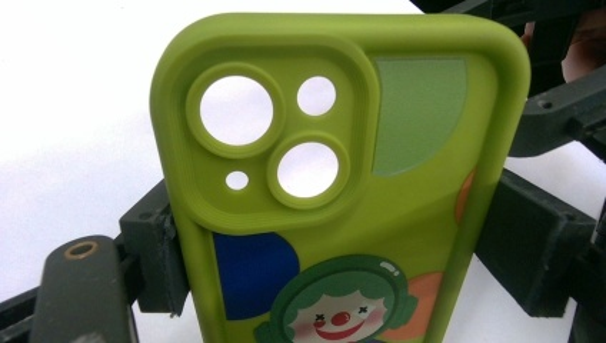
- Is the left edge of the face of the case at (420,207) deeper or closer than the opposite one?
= Closer.
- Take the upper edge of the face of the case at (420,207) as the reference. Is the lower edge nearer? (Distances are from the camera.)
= No.
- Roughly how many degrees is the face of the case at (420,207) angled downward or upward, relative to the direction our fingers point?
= 9° down.
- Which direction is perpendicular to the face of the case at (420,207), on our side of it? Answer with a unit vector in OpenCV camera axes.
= x=0.16, y=0.44, z=-0.88
